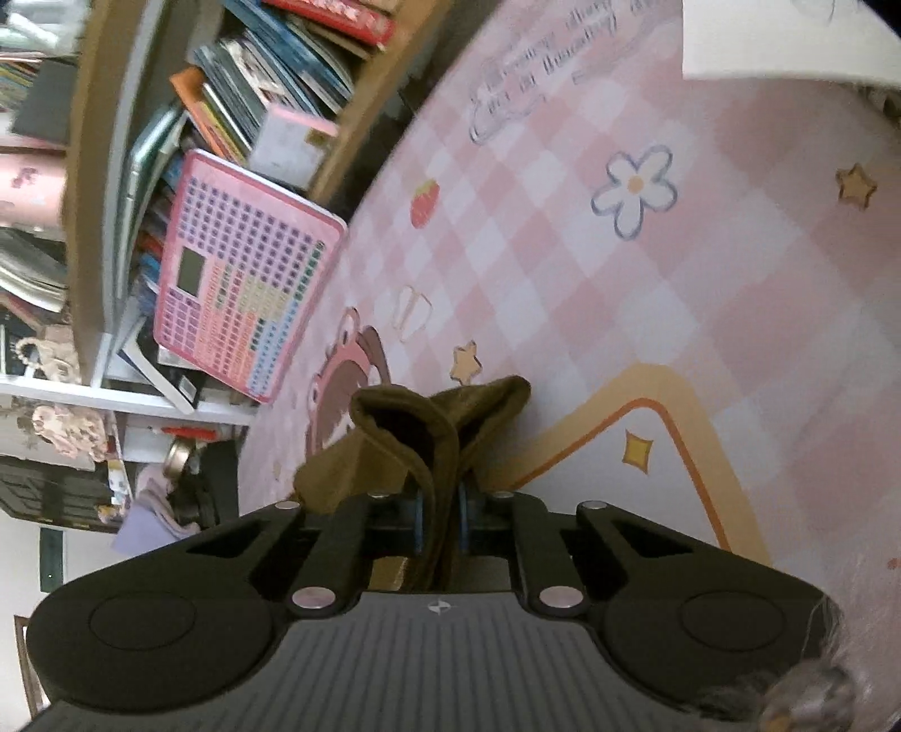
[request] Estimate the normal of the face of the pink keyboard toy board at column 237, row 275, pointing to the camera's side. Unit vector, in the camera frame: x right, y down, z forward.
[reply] x=-0.10, y=0.61, z=-0.79
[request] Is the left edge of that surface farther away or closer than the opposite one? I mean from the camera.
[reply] Farther away
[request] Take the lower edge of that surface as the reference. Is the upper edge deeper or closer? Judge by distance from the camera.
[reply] Closer
